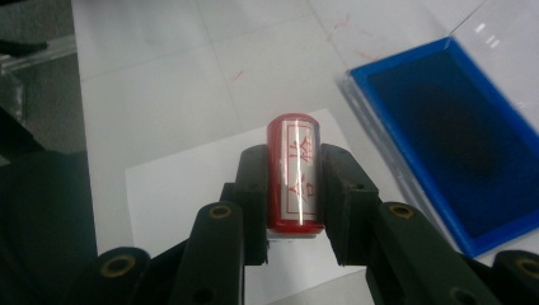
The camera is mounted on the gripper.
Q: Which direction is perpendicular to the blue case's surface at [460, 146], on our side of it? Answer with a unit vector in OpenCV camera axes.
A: (-0.03, -0.38, -0.93)
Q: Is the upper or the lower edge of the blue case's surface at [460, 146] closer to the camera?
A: The lower edge
